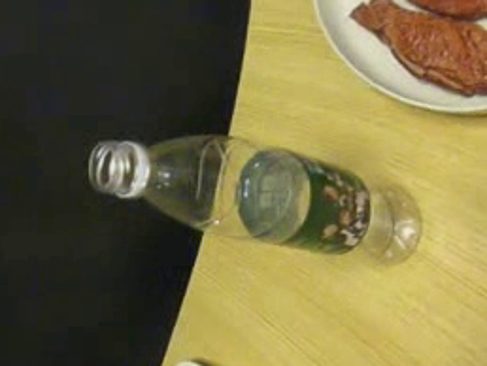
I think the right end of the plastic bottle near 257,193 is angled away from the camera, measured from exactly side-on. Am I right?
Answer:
yes
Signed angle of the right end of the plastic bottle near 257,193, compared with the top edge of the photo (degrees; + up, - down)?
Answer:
-12
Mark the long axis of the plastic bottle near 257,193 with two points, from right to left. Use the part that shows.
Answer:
419,237 and 90,166
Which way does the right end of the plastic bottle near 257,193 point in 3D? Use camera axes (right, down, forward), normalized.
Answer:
x=0.86, y=0.16, z=0.49
